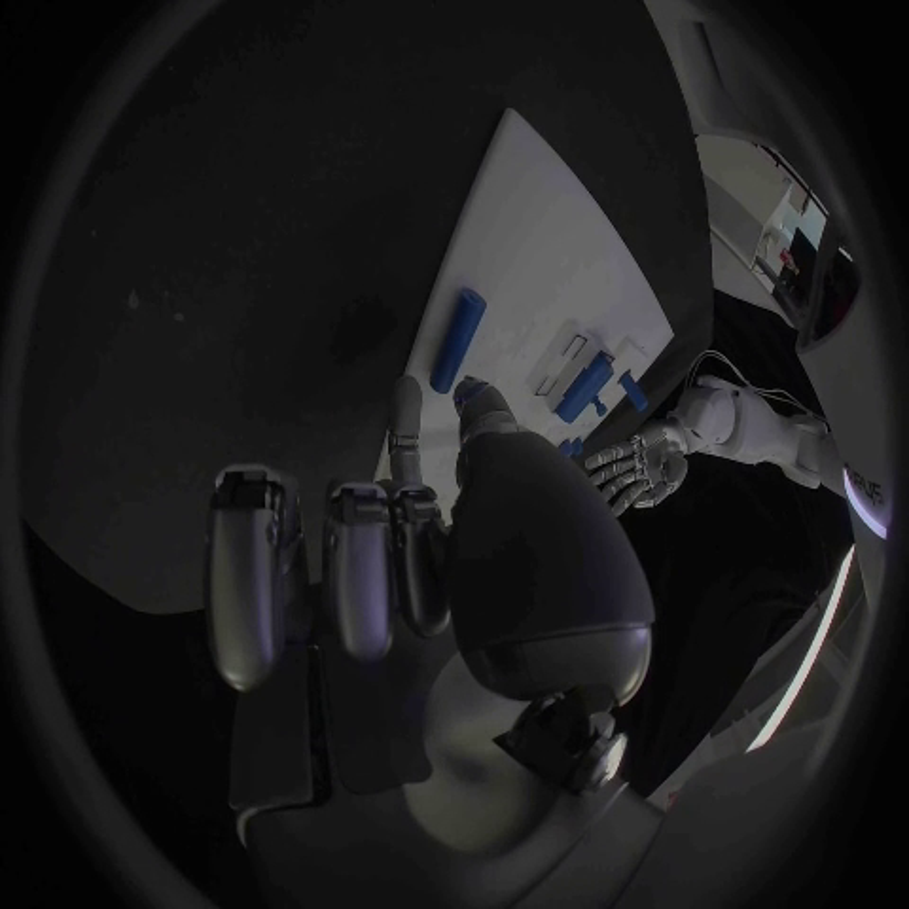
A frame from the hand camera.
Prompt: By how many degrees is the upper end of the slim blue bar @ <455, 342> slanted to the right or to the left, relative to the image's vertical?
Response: 22 deg right

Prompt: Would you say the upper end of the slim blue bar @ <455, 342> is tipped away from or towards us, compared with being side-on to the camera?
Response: towards

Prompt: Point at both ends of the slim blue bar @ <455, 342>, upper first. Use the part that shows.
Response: <476, 292> and <436, 391>

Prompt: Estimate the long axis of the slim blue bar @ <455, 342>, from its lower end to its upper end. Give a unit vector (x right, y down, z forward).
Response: [0.39, -0.59, -0.71]

